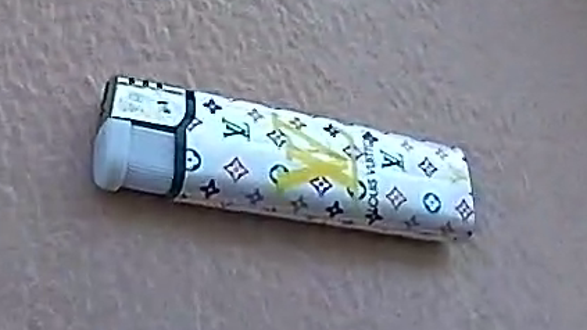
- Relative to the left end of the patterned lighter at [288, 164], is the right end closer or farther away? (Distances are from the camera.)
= Farther away
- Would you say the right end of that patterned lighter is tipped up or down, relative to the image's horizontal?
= Down
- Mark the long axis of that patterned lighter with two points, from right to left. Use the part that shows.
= [478, 205] and [98, 126]
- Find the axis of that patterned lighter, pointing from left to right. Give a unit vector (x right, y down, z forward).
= x=0.90, y=0.19, z=0.40
